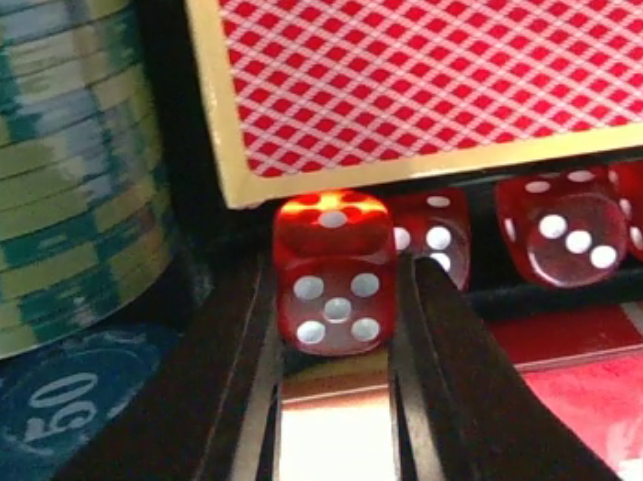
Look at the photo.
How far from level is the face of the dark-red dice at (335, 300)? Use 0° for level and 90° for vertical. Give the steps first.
Normal (right, down, forward): [0.05, 0.51, -0.86]
Up: [0.05, 0.52, -0.85]
Result: 1 deg
